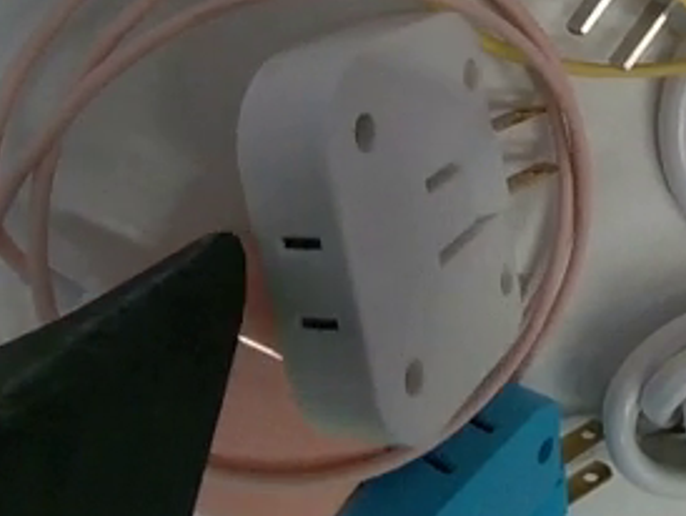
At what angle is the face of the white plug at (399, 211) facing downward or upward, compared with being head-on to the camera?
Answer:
2 degrees down
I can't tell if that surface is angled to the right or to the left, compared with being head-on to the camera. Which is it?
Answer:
right
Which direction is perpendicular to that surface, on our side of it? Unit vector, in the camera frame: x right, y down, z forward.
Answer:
[0.74, 0.05, -0.67]
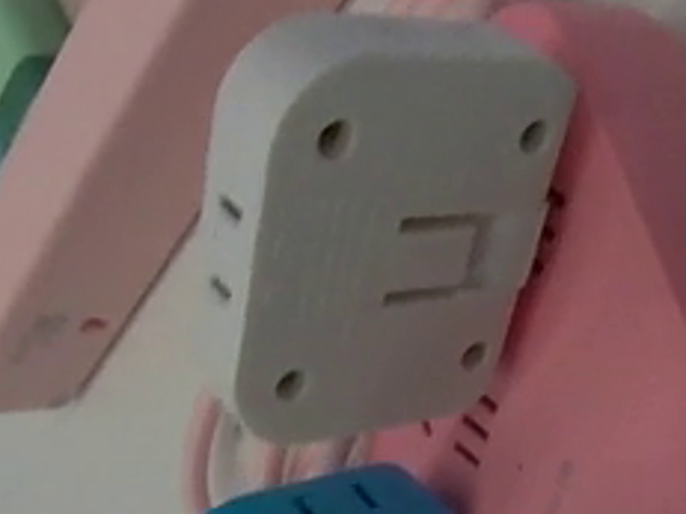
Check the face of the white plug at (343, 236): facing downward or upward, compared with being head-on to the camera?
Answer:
down
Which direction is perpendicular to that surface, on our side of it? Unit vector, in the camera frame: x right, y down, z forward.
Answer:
[0.51, 0.47, -0.72]
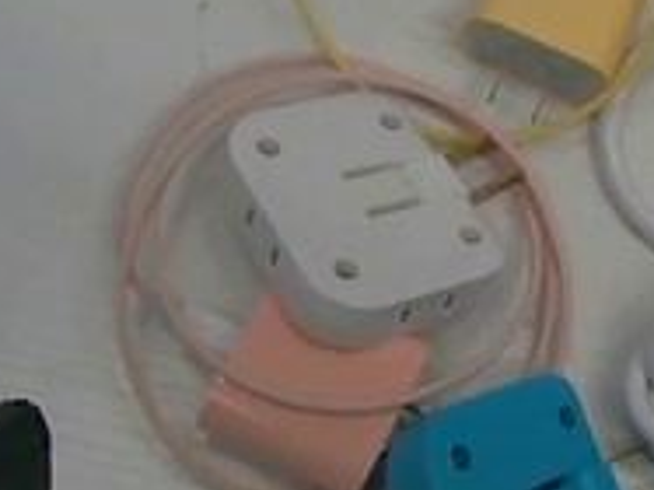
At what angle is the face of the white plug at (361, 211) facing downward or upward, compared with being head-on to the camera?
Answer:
41 degrees up
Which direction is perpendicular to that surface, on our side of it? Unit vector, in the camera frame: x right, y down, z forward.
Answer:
[0.21, -0.62, -0.76]
